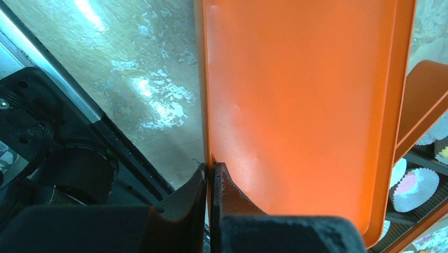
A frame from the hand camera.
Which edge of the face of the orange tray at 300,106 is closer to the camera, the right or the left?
the left edge
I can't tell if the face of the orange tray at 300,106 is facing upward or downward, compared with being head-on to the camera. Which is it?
downward
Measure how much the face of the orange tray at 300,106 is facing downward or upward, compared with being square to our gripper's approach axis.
upward by 33 degrees
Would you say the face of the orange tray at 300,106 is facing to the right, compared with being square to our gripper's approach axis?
yes
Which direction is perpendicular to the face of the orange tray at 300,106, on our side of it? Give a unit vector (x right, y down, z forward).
[0.31, 0.23, -0.92]
